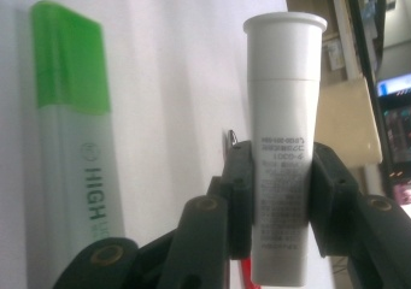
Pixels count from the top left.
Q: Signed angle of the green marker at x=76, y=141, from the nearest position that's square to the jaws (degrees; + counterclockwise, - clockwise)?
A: 10
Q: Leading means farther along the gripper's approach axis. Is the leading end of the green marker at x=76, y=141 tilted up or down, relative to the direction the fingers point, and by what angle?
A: 68° up
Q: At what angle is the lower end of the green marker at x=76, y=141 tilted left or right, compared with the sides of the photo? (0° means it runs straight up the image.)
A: 7° right
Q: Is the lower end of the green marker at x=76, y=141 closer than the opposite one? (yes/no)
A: Yes
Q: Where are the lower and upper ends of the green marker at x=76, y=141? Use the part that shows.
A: x=91, y=269 and x=60, y=4
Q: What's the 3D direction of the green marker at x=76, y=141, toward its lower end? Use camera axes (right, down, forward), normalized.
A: x=0.14, y=0.99, z=-0.09
